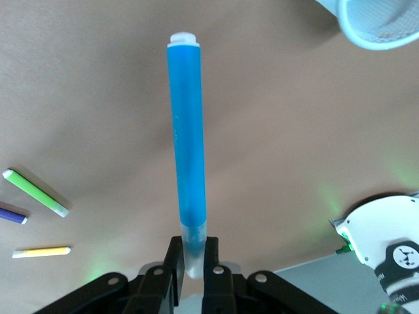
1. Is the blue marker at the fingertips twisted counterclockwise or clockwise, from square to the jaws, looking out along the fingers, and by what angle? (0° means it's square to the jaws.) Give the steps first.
Ends: lower (x=196, y=278); upper (x=183, y=32)
Axis, upper to lower (right, down, forward): (0.02, 0.92, 0.39)
Fingers: (0.00, -0.11, 0.99)
Result: 0°.
